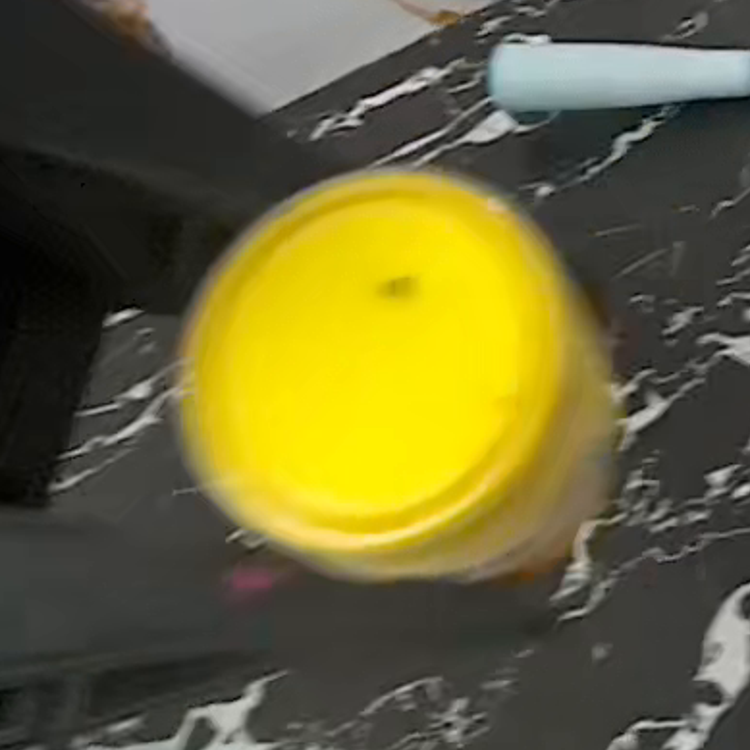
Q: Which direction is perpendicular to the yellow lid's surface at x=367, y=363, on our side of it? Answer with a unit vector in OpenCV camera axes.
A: [-0.47, -0.44, -0.76]
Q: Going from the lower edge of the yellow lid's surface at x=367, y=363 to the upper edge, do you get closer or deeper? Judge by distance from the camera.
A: Deeper
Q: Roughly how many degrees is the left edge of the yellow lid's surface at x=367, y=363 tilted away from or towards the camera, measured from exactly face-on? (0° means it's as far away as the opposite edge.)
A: 32 deg away
